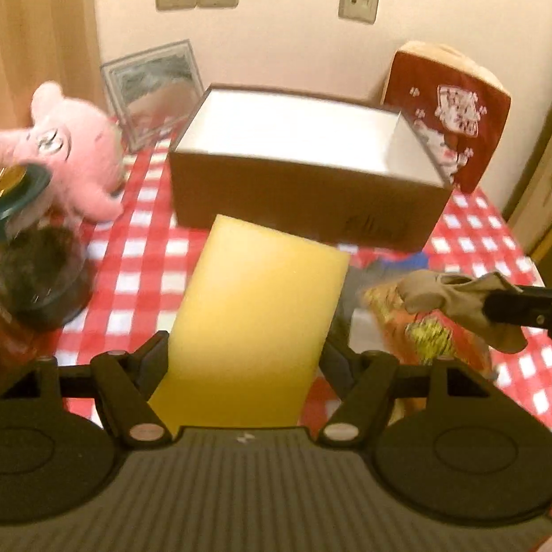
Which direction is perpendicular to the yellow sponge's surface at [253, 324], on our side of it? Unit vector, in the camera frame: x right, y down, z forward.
[0.06, -0.14, -0.99]
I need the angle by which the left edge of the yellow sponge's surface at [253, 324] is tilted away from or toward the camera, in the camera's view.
0 degrees.
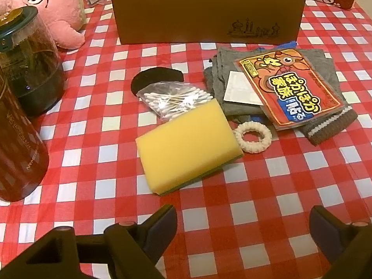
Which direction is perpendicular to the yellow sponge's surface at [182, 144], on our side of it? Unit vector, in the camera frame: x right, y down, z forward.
[-0.29, -0.36, -0.89]
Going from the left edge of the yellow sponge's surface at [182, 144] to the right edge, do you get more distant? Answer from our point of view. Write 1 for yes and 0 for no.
0
